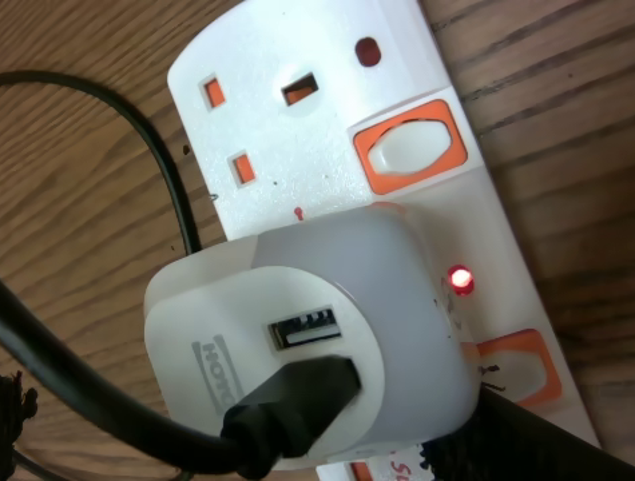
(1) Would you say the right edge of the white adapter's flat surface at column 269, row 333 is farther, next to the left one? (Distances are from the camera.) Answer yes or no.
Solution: no
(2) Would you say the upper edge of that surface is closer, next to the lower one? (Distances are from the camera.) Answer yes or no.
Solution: yes
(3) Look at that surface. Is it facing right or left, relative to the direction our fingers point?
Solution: left
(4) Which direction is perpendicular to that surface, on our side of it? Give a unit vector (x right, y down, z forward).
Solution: (-0.34, 0.14, -0.93)
